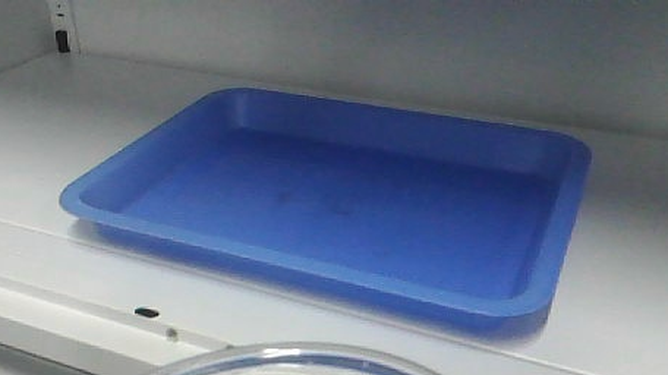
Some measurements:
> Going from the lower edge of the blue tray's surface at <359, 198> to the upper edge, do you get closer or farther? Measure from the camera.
Farther.
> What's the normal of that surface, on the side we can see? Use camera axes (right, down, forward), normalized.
x=0.03, y=-0.89, z=-0.45
